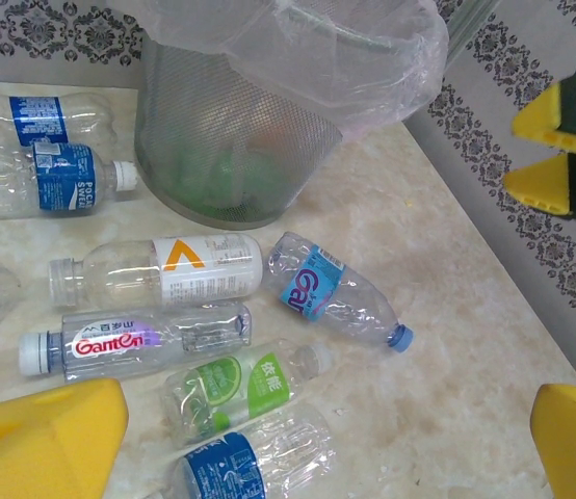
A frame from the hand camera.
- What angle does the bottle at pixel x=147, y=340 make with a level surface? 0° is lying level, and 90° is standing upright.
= 2 deg.
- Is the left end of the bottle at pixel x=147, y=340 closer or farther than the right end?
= Closer.
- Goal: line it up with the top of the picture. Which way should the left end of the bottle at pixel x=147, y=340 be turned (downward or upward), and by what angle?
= Turn it 8 deg up.
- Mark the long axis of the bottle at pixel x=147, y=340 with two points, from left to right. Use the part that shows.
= x=19, y=358 and x=251, y=326
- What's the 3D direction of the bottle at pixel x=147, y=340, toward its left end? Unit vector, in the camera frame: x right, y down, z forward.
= (-0.87, 0.02, -0.50)
